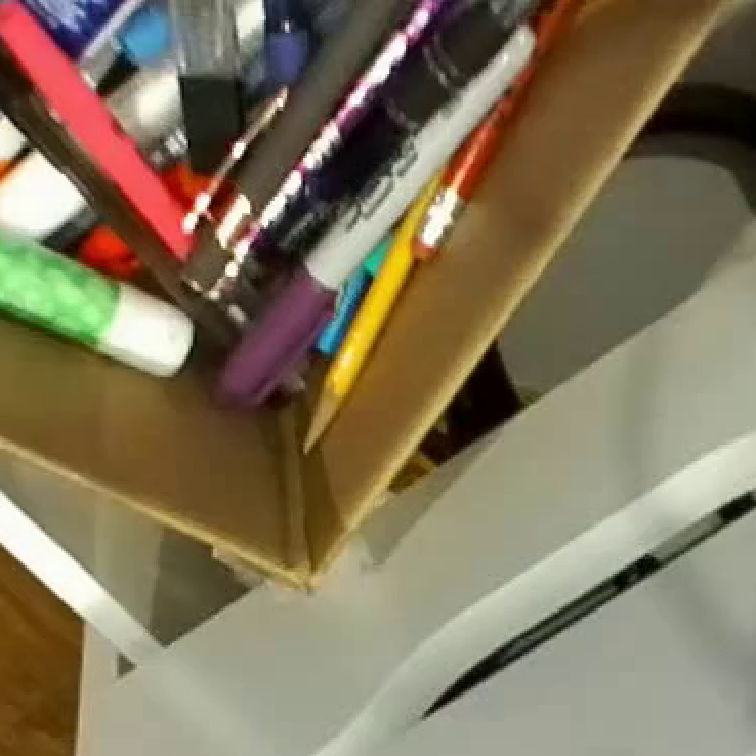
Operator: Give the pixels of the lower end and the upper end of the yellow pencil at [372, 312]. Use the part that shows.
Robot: [309, 445] and [436, 175]
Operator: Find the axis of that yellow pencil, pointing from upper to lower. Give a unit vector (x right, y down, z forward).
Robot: [-0.44, 0.88, 0.15]
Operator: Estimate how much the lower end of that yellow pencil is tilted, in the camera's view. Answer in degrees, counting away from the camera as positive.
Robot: 7
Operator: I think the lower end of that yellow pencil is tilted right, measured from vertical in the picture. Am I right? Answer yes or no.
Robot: No.
